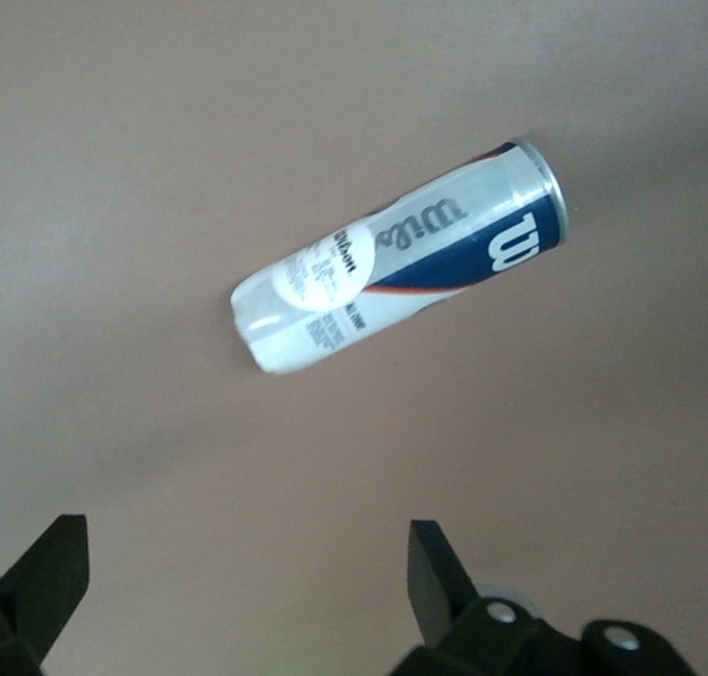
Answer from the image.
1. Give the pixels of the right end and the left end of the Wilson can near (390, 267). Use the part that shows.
(557, 181) and (244, 342)
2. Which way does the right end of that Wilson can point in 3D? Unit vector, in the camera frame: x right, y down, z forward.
(0.89, -0.44, -0.09)
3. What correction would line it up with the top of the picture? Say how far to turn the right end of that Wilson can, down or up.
Turn it 27 degrees down
